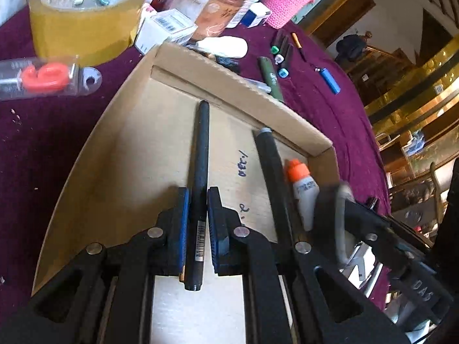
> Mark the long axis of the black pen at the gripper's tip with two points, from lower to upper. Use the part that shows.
(193, 290) and (203, 100)
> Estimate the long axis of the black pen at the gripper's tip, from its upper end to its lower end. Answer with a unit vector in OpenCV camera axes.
[0.03, 0.90, -0.44]
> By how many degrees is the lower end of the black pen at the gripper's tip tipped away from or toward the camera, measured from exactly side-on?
24 deg toward
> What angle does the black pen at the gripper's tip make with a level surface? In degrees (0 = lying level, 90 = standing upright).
5 deg
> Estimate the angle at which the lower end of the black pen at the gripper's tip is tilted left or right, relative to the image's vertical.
3 deg left
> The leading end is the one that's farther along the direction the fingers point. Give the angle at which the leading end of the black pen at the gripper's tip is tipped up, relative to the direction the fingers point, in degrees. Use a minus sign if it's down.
40
